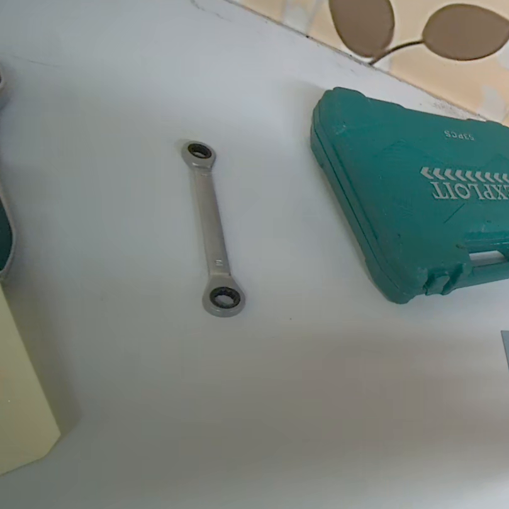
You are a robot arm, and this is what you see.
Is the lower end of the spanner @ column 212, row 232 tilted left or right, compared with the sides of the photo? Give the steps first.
Ends: lower column 227, row 316; upper column 195, row 141
Result: Right.
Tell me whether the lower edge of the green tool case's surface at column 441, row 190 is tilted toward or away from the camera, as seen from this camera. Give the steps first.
Normal (right, down, forward): x=0.18, y=-0.53, z=-0.83
Result: Toward the camera.
